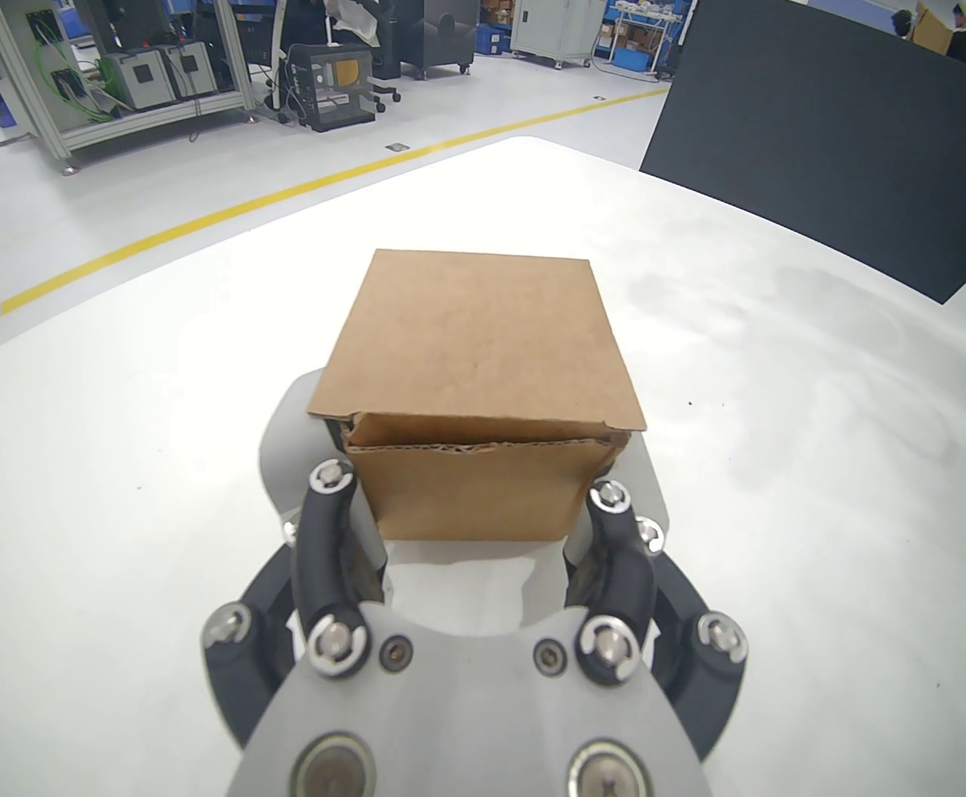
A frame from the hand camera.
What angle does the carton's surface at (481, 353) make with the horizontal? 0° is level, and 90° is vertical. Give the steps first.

Normal (right, down, forward): x=0.06, y=-0.65, z=-0.76
Up: x=0.08, y=-0.62, z=-0.78
Result: 2 degrees

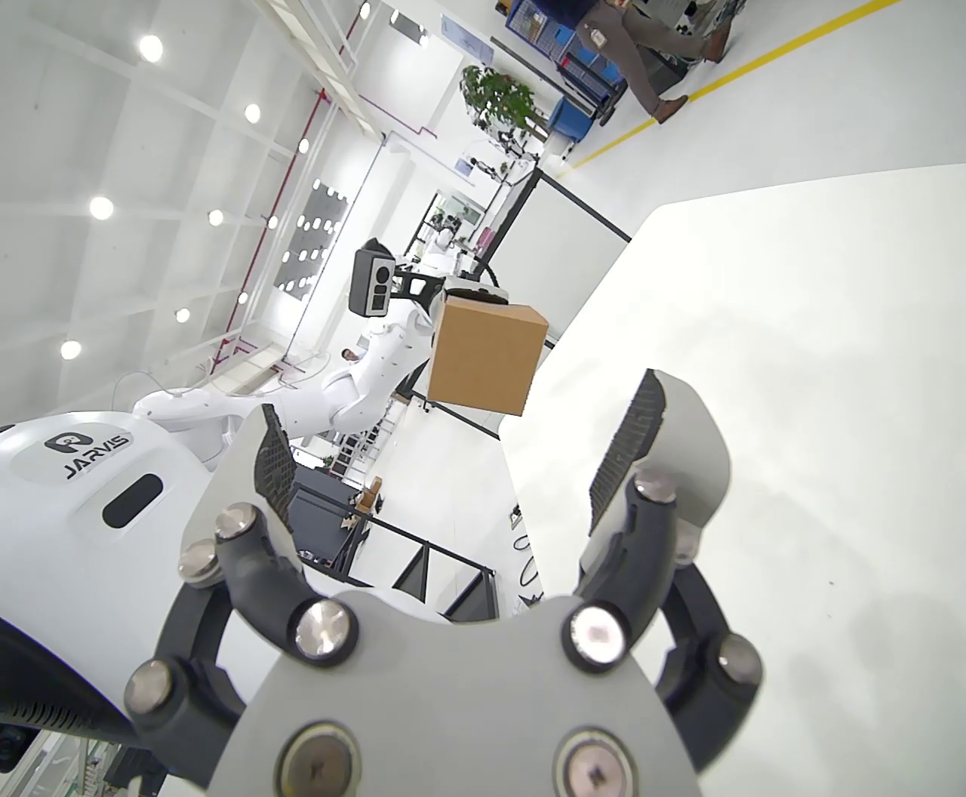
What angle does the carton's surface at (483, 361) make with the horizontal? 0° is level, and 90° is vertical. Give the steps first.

Normal (right, down, forward): x=0.07, y=0.42, z=-0.90
Up: x=-0.84, y=-0.47, z=-0.28
Result: 90 degrees

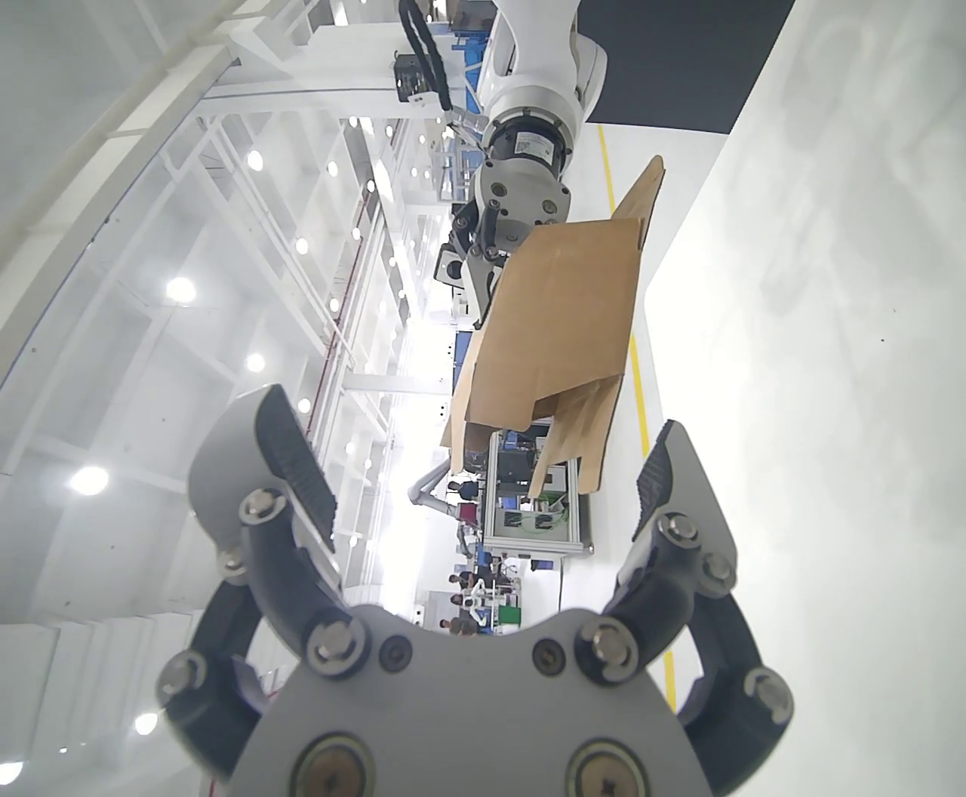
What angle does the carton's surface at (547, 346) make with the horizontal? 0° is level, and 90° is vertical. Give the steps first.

Normal (right, down, forward): x=-0.33, y=-0.33, z=-0.89
Up: x=-1.00, y=-0.03, z=0.01
Result: 71 degrees

